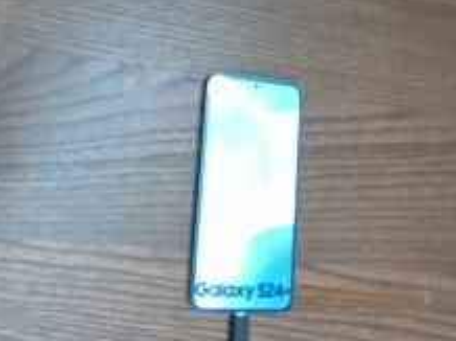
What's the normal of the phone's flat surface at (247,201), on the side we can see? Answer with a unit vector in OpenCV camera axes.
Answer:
[0.36, 0.05, -0.93]
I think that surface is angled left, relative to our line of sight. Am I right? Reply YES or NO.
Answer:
NO
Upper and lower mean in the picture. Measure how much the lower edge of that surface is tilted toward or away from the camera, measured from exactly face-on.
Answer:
5 degrees away from the camera
